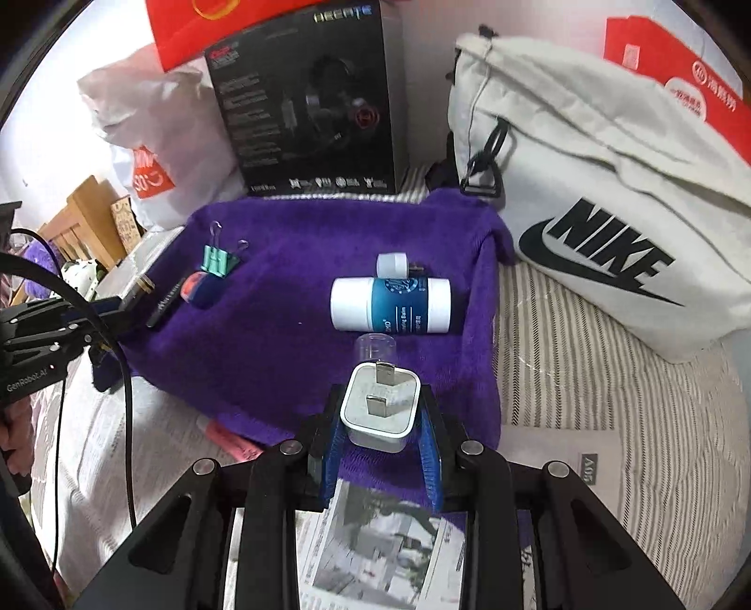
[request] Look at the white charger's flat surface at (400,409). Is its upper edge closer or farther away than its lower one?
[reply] farther away
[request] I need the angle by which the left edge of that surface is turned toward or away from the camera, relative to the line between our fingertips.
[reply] away by 4 degrees
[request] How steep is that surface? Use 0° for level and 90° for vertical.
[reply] 5 degrees
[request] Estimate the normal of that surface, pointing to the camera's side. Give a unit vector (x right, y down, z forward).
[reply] x=-0.08, y=-0.54, z=-0.84
